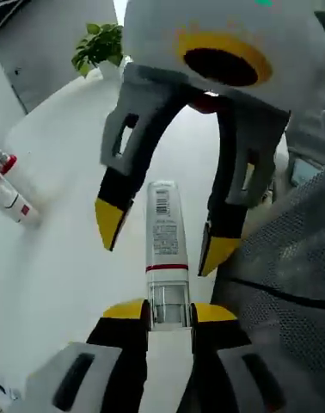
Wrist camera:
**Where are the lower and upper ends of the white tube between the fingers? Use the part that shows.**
(173,329) and (161,180)

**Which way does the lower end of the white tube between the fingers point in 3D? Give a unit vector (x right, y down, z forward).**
(0.06, 0.83, -0.55)

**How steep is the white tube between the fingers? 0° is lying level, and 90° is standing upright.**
0 degrees

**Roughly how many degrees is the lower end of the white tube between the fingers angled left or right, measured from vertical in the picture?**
4 degrees right

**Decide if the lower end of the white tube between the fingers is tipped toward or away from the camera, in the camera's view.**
toward

